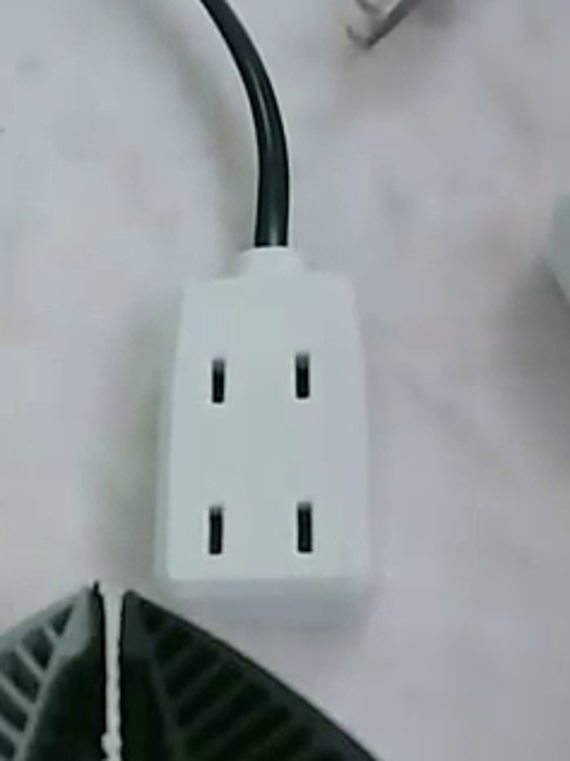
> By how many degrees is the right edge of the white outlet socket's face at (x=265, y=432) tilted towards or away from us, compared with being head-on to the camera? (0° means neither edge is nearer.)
7° towards
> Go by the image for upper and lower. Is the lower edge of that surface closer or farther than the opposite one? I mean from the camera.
Closer
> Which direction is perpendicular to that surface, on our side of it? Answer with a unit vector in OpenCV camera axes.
(-0.10, -0.42, -0.90)
